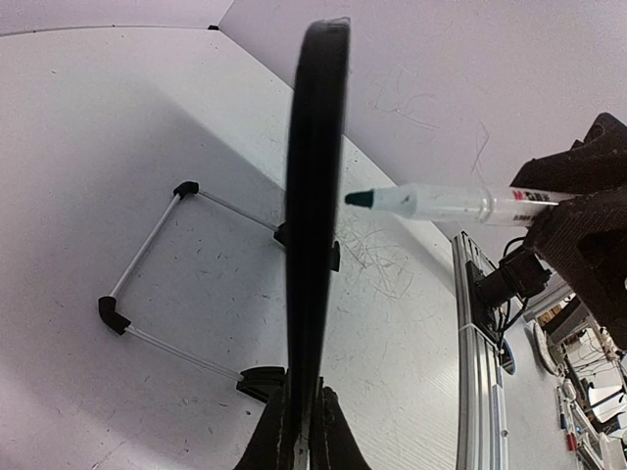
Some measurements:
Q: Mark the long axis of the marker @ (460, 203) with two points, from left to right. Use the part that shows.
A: (345, 200) and (575, 209)
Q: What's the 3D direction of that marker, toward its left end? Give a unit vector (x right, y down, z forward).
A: (-0.99, 0.00, -0.14)
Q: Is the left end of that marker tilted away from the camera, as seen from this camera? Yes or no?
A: No
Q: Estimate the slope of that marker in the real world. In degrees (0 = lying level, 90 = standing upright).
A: 31°
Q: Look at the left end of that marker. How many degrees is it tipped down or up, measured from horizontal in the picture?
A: Up by 2°
